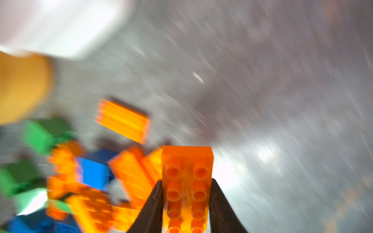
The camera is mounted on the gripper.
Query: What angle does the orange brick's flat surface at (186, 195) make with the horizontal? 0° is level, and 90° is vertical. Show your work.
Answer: Normal (right, down, forward): x=0.02, y=0.25, z=-0.97
Up: x=-0.22, y=0.12, z=-0.97
Result: 16 degrees
